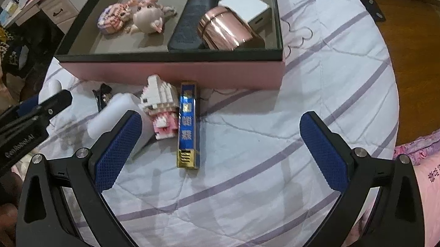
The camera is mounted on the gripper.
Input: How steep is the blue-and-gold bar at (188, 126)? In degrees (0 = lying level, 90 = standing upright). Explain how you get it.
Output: Ends: lower (189, 170); upper (188, 82)
Axis, upper to lower (right, down, forward): (0.07, 0.97, -0.24)
Up: (-0.19, -0.24, -0.95)
Result: 1°
